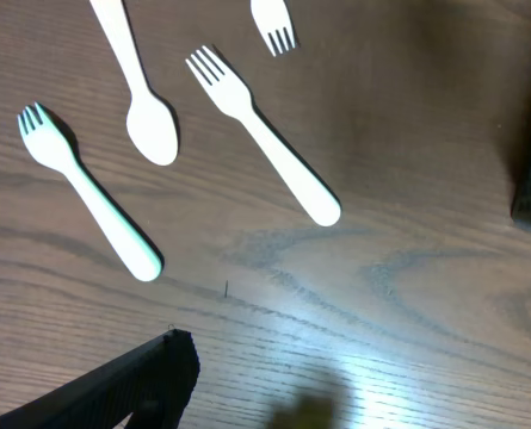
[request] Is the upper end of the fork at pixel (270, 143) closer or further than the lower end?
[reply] further
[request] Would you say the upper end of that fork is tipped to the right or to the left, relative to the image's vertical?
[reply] left
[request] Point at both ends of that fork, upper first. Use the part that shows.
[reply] (194, 52) and (336, 222)
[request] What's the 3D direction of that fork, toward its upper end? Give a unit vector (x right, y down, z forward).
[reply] [-0.62, -0.77, 0.15]
